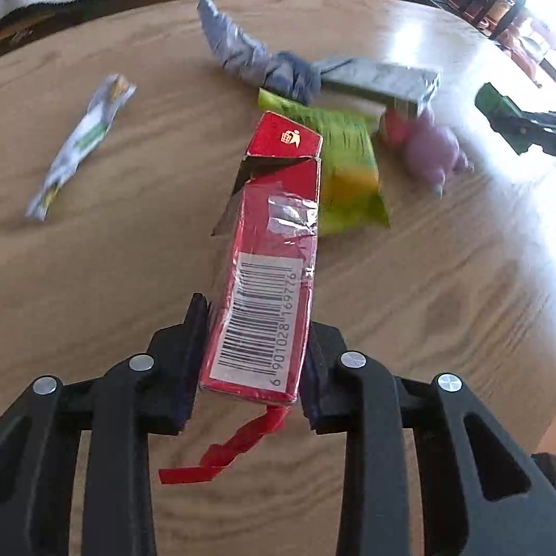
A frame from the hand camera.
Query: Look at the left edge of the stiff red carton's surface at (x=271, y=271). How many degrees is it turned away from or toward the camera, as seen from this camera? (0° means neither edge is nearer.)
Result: toward the camera by 1 degree
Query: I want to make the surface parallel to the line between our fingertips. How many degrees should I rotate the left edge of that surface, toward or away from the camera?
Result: turn it toward the camera by 5 degrees
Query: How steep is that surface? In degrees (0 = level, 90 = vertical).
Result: 13 degrees
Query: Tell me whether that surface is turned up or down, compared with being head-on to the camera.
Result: up
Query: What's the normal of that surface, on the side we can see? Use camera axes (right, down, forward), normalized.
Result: x=0.03, y=-0.39, z=-0.92
